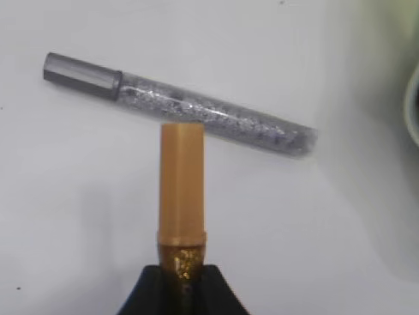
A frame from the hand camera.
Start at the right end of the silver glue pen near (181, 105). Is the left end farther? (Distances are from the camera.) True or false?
False
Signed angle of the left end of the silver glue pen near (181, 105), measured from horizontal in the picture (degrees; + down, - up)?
-17
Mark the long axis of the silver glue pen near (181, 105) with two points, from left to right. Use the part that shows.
(44, 62) and (313, 146)
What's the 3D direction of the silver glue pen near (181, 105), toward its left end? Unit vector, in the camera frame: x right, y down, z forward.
x=-0.93, y=-0.27, z=-0.25
